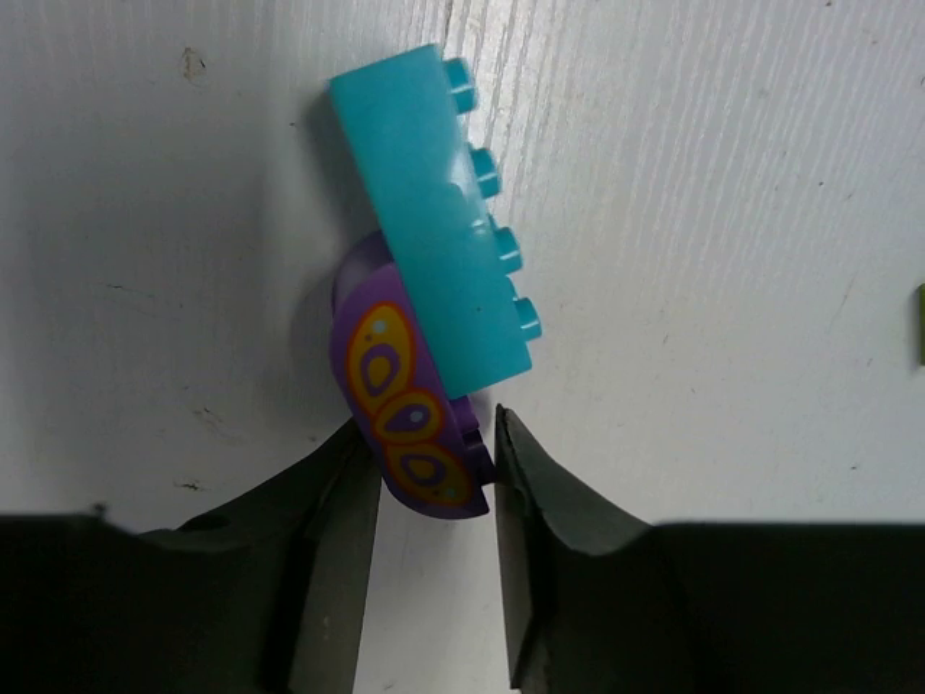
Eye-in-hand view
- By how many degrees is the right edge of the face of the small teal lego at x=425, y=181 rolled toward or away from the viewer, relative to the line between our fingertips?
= away by 9°
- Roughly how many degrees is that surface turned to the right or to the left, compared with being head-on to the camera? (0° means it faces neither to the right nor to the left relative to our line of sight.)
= right by 5°
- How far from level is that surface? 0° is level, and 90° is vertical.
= 9°
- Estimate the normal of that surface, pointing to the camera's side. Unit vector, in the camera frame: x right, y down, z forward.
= x=0.15, y=0.25, z=-0.96
